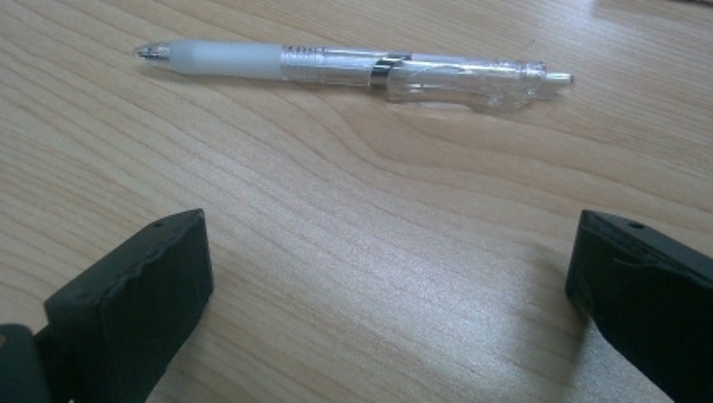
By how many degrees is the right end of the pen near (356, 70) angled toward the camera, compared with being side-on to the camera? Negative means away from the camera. 5
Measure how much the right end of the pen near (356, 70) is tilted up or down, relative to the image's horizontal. down by 6°
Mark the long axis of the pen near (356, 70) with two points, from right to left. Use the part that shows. (569, 94) and (134, 47)
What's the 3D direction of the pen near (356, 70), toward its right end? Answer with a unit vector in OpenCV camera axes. [0.99, 0.12, -0.03]
